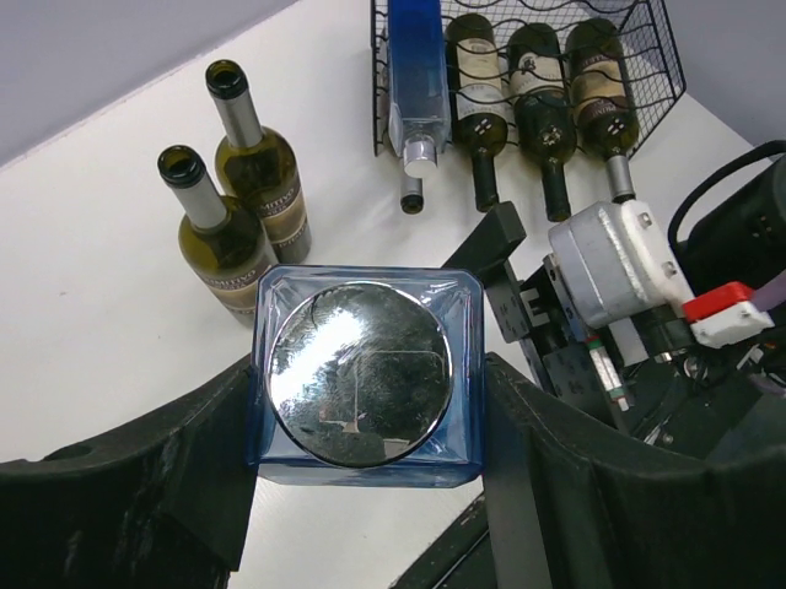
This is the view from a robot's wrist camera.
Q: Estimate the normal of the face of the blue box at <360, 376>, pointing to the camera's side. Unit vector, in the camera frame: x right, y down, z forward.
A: [0.05, -0.27, -0.96]
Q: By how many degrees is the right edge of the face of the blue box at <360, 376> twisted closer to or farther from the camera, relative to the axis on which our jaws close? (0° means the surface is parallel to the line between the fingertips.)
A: farther by 4°
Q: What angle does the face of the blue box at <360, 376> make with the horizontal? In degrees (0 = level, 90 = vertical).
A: 4°
